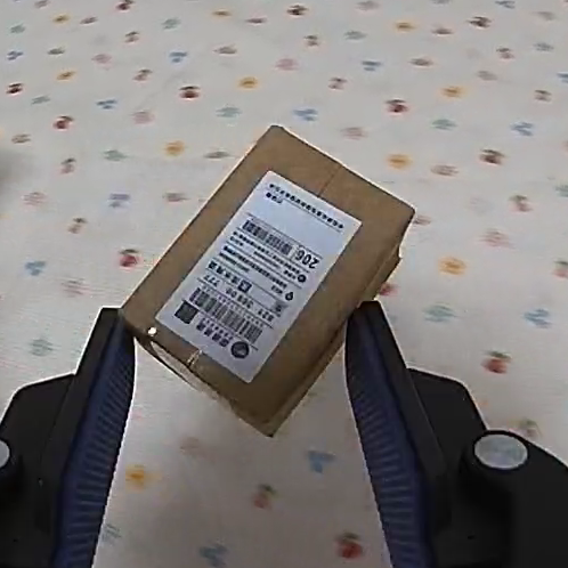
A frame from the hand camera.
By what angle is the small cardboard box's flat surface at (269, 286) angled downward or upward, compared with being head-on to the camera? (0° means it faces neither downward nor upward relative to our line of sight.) Up by 15 deg.
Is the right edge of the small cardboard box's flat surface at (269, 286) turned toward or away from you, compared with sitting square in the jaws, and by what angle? Toward by 6 deg.
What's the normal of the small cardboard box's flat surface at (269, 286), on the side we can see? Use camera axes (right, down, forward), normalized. (-0.04, -0.26, -0.97)
